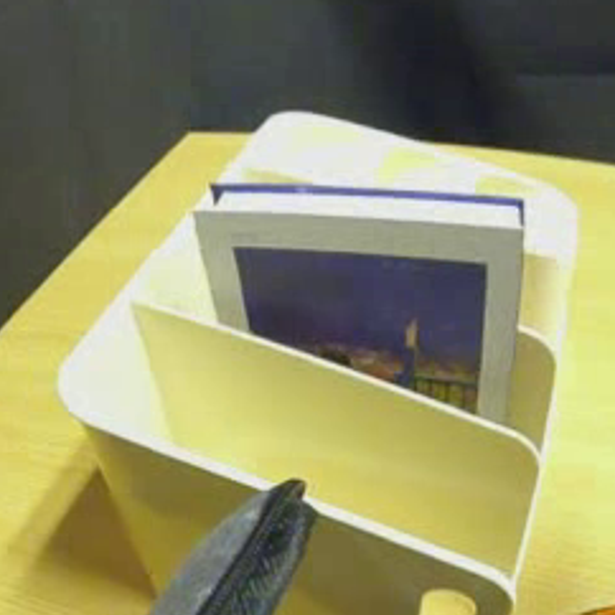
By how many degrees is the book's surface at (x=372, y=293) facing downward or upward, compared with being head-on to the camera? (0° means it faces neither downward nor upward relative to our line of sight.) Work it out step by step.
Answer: Normal (right, down, forward): x=-0.28, y=0.58, z=-0.76
Result: 35 deg down
